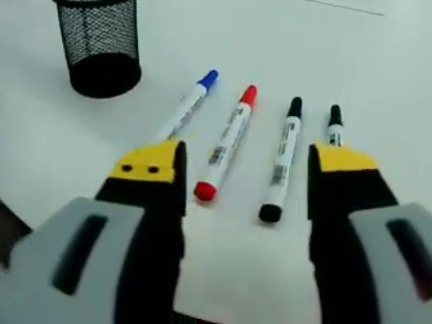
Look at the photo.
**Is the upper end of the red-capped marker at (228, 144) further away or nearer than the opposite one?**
further away

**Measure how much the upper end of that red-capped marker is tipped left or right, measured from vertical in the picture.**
right by 25°

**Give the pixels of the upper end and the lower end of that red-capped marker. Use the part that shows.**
(254, 86) and (201, 200)

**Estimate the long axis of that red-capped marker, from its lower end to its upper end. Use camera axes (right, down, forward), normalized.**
(0.35, -0.74, 0.57)

